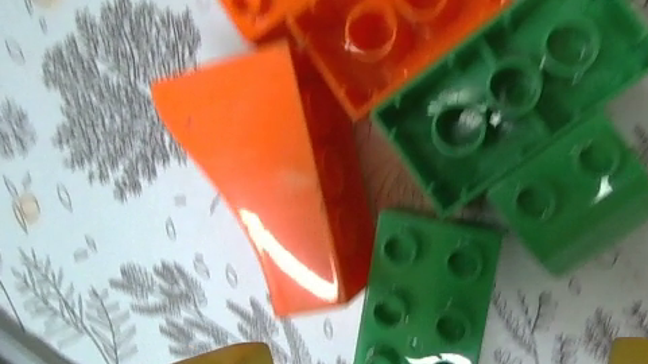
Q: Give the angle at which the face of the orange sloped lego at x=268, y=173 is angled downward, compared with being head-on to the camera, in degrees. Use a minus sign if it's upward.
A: 4
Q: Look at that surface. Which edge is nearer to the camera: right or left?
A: The right edge
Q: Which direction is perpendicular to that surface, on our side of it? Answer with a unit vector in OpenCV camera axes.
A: (-0.38, 0.07, -0.92)
